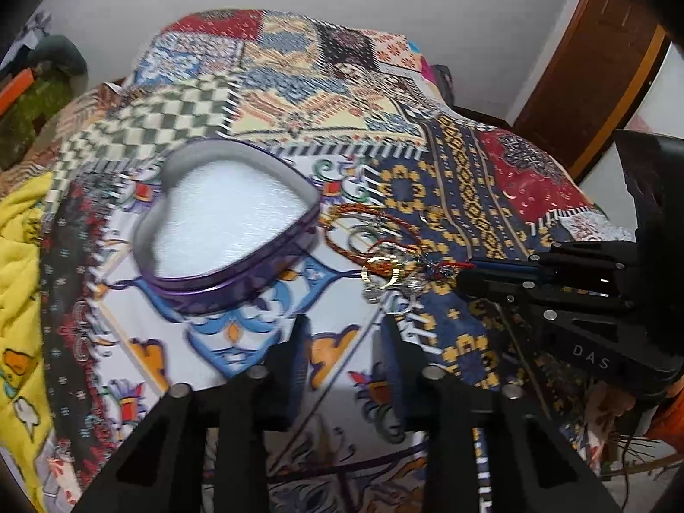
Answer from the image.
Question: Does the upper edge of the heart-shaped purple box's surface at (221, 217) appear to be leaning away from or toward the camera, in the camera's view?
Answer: Away from the camera.

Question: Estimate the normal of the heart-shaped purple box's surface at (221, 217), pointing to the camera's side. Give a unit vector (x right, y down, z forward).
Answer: (0.16, -0.51, -0.85)

